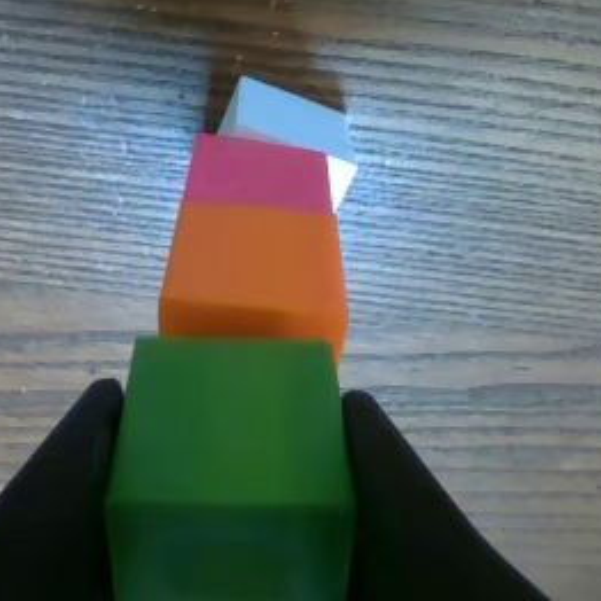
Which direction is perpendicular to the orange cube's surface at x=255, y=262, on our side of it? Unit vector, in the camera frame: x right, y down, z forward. x=0.09, y=-0.75, z=-0.66
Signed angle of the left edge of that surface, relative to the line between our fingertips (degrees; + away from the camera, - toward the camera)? -1
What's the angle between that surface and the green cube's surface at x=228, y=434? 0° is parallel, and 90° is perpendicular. 4 degrees
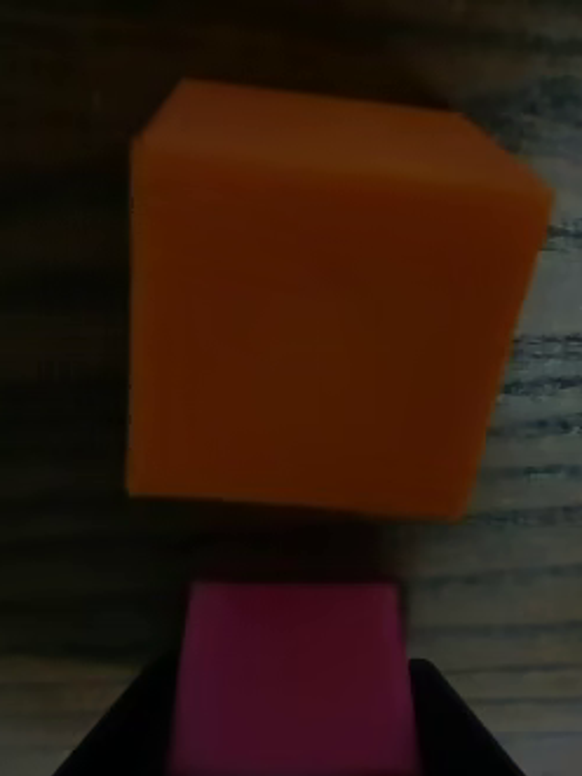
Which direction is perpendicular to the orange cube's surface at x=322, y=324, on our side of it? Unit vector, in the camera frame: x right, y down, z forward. x=0.05, y=0.51, z=-0.86
